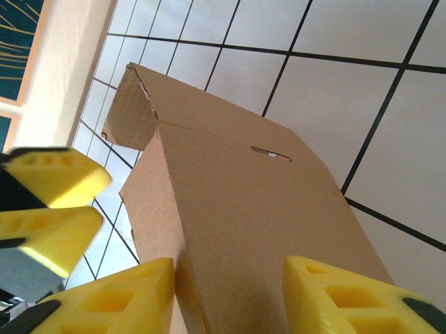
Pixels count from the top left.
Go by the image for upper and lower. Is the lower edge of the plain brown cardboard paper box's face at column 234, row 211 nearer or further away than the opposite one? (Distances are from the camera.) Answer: Nearer.
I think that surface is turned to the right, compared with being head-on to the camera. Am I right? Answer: Yes.
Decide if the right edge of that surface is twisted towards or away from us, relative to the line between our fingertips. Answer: Away.
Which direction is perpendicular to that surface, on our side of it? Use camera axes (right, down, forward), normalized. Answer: x=0.60, y=-0.58, z=-0.55
